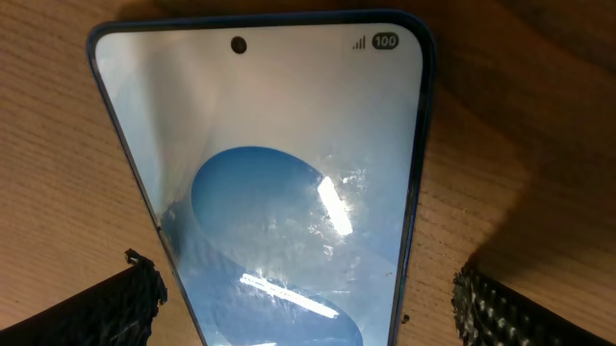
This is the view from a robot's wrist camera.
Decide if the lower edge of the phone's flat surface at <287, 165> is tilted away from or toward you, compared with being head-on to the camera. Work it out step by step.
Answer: Normal (right, down, forward): x=-0.18, y=0.52, z=-0.84
Result: away
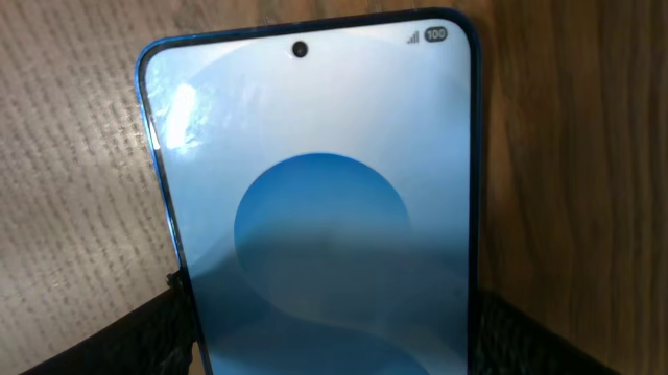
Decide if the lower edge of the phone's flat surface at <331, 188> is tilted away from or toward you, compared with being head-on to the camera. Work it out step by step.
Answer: Normal (right, down, forward): x=-0.04, y=0.22, z=-0.97
Result: away
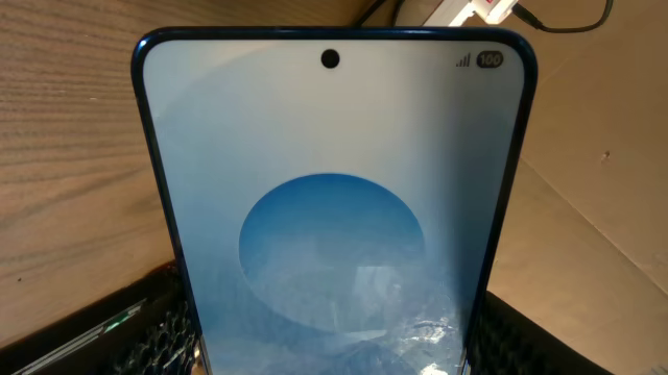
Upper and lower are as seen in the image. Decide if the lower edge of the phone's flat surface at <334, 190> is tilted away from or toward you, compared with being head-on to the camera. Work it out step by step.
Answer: Normal (right, down, forward): x=-0.02, y=0.39, z=-0.92
Result: away
